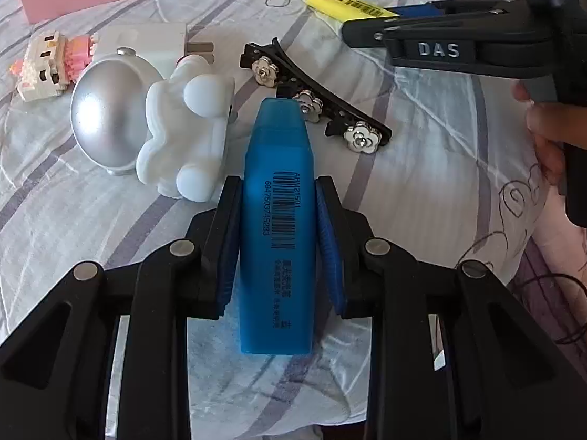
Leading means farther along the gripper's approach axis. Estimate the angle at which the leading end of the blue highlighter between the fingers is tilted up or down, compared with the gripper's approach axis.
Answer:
39 deg up
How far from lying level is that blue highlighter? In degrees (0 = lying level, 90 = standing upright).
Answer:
11 deg
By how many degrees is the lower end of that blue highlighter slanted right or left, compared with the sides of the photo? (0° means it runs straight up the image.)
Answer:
2 deg left
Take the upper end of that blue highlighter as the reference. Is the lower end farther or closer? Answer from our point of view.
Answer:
closer
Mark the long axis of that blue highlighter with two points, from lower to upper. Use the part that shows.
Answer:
(274, 354) and (282, 98)
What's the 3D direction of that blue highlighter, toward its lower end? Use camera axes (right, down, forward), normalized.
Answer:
(-0.01, 0.96, -0.27)
